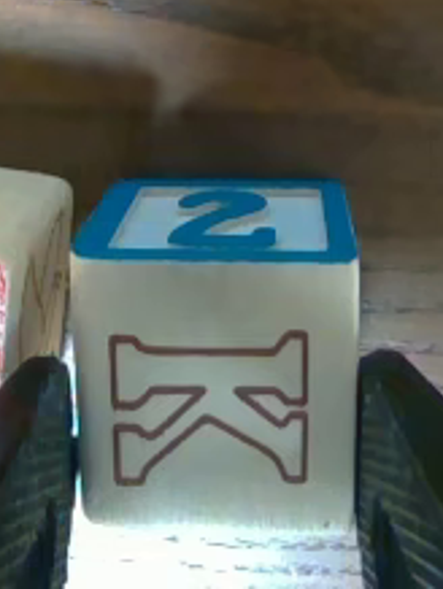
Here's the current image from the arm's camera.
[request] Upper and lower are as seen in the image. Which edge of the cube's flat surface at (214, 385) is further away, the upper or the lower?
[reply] the lower edge
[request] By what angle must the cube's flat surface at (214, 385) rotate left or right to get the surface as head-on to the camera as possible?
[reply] turn it right by 3°
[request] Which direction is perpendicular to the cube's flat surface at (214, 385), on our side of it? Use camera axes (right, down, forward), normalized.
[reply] (-0.05, 0.33, -0.94)
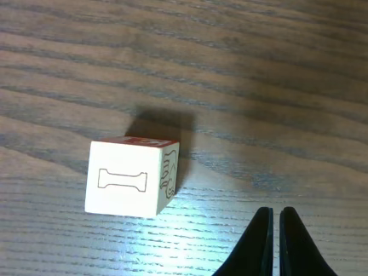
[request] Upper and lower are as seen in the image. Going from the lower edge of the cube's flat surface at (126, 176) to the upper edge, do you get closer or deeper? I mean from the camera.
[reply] closer
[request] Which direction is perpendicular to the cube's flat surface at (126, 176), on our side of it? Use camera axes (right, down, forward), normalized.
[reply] (-0.24, 0.07, -0.97)
